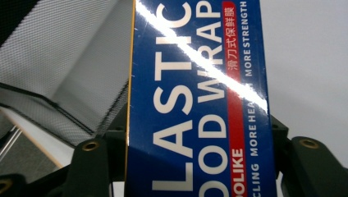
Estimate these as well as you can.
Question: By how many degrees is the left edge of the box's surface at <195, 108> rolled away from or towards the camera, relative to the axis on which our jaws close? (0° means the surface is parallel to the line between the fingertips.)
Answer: 5 deg away from the camera

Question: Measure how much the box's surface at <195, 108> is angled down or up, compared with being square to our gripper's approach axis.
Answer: 28 deg up

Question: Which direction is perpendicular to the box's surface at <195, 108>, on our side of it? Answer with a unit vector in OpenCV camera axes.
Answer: (-0.07, -0.18, -0.98)

